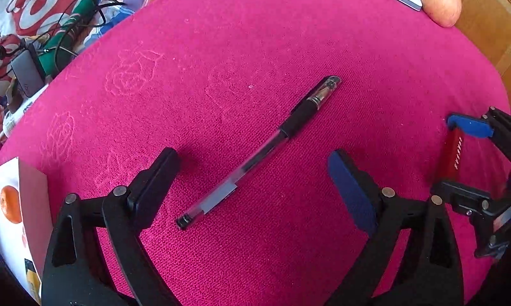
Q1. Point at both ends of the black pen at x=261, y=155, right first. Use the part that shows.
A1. x=337, y=74 and x=178, y=227

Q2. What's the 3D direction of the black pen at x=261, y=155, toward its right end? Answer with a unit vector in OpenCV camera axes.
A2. [0.71, -0.69, 0.16]

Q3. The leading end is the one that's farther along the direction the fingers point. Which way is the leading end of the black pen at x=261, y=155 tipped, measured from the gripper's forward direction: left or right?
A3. right

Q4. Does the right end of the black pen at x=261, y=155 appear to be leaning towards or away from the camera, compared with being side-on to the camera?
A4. away

